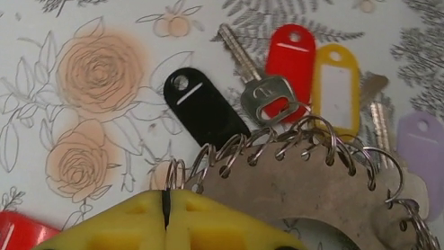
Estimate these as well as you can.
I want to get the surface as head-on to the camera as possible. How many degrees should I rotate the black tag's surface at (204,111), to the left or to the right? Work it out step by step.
Normal (right, down, forward): [0.16, -0.10, -0.98]
Result: turn it to the left by 6°
